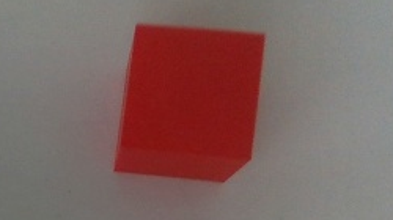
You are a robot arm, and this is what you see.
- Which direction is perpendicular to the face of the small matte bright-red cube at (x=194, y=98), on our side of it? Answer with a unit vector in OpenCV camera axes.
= (0.14, -0.24, -0.96)
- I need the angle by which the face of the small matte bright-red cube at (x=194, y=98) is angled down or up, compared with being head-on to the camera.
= 15 deg up.
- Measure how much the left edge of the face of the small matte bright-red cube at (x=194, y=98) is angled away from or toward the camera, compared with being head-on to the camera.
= 8 deg toward.
